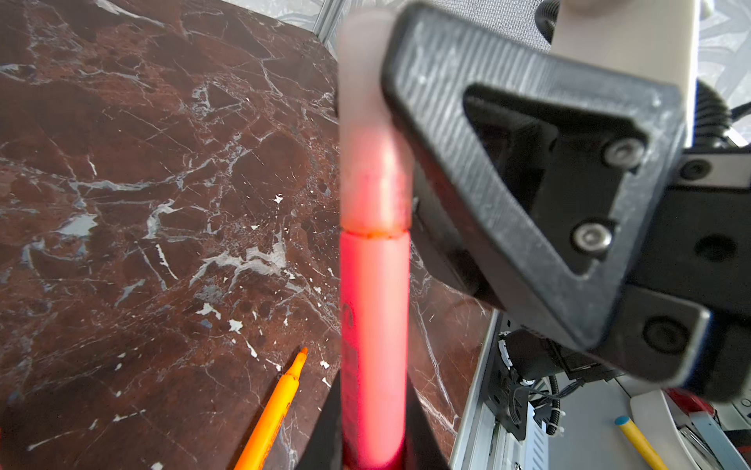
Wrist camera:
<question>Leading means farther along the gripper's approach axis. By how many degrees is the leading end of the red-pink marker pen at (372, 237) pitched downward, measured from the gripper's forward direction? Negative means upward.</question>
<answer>-74</answer>
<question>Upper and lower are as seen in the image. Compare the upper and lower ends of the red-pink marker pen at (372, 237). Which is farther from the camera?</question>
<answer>lower</answer>
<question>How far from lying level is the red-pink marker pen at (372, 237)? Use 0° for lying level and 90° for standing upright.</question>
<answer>39°</answer>
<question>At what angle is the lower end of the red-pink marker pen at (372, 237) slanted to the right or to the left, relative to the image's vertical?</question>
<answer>right by 2°</answer>
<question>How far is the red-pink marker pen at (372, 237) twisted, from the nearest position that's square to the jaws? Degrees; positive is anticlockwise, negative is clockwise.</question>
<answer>2</answer>
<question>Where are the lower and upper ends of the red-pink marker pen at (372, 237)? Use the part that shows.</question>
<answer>(382, 469) and (362, 10)</answer>
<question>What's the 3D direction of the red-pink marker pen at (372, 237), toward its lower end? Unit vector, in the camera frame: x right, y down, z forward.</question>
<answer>(0.04, 0.98, 0.19)</answer>
